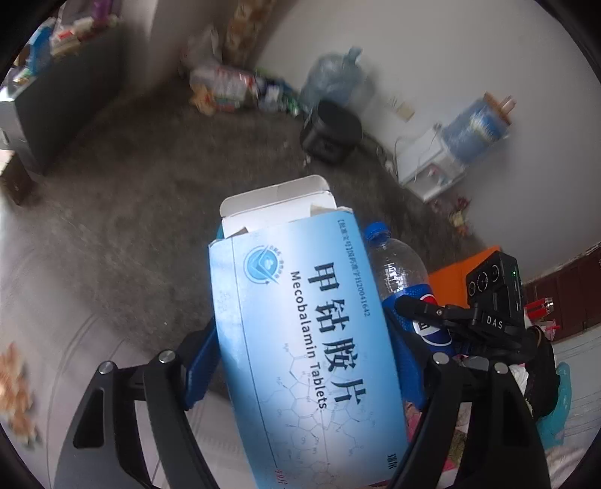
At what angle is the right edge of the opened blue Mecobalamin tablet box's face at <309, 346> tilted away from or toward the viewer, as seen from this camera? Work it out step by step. Normal (right, down, forward): [-0.11, -0.37, -0.92]
Result: Toward by 4°.
